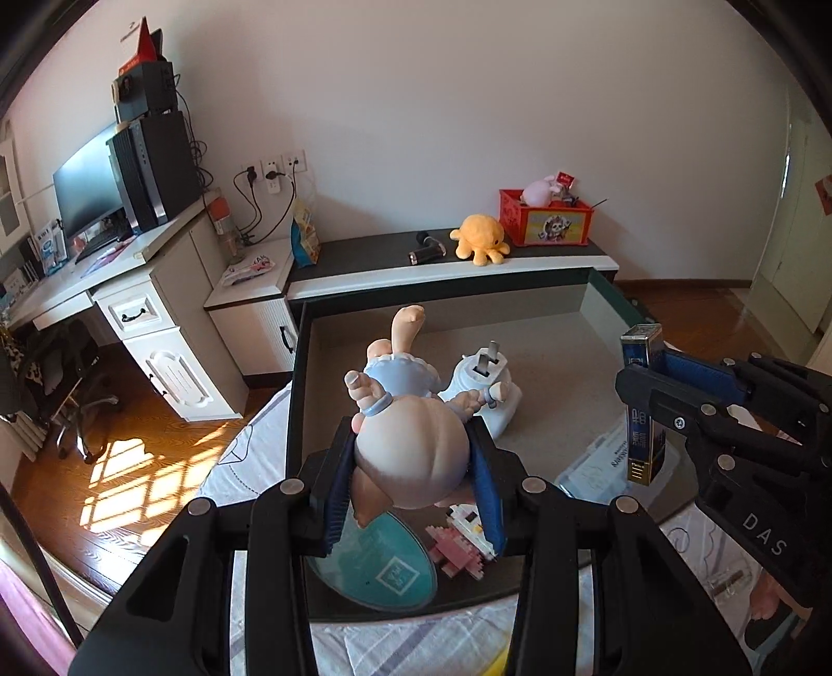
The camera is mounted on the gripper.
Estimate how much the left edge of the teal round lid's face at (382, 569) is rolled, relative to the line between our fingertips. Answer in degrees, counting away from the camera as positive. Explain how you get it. Normal (right, down, forward): (0.03, -0.74, -0.67)
Line between the fingertips: (1.00, 0.01, 0.03)
Result: 0
